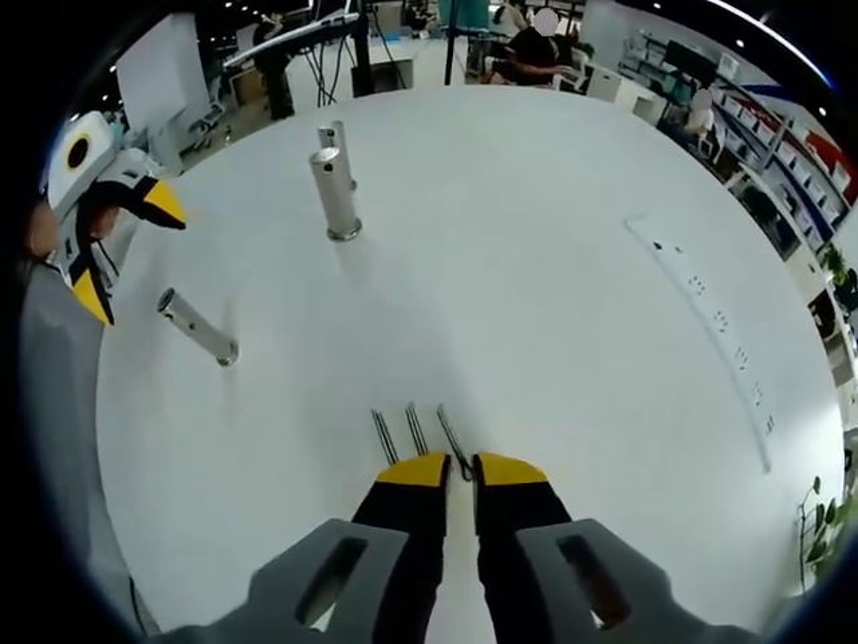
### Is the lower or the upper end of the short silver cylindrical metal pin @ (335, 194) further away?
Lower.

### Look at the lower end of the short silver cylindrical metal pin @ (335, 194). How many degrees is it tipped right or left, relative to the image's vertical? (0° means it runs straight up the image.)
14° right.

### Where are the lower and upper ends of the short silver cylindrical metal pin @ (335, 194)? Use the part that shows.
(347, 240) and (324, 147)

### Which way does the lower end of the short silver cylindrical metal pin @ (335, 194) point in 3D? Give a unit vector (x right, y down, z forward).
x=0.00, y=0.50, z=0.86

